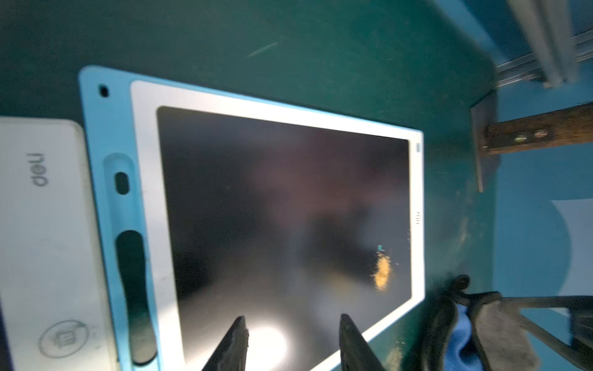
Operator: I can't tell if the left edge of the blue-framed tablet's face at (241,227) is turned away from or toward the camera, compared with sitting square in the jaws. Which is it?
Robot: Toward.
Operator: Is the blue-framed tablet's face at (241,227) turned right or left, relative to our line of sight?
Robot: Right.
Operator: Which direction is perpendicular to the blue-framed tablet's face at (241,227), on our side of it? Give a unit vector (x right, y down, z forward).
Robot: [0.57, -0.01, -0.82]
